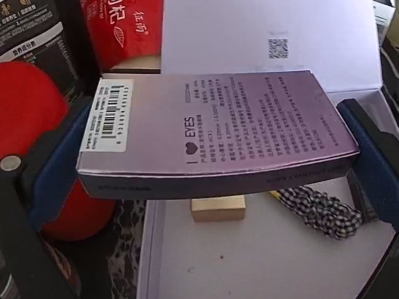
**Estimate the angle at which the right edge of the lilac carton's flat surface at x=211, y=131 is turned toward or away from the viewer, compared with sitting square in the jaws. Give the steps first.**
Normal (right, down, forward): x=0.02, y=-0.62, z=-0.79
Line between the fingertips: x=1.00, y=0.01, z=-0.03
Result: 2° away

